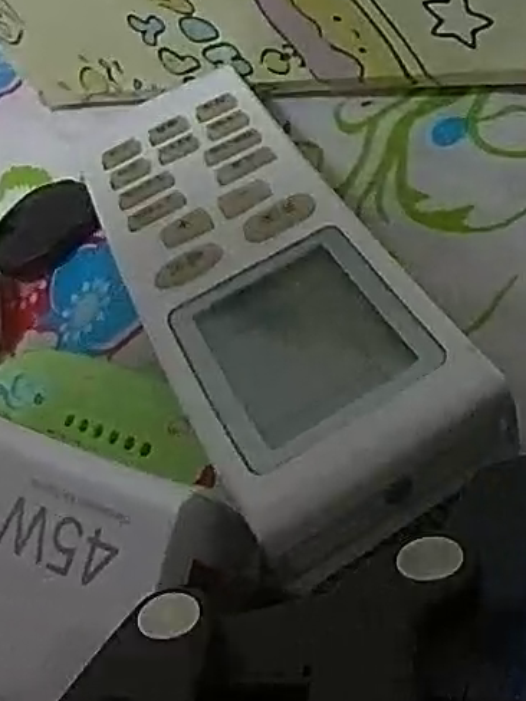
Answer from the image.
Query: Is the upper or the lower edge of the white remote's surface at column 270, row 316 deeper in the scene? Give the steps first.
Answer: Normal (right, down, forward): [-0.34, -0.61, -0.72]
Result: Upper.
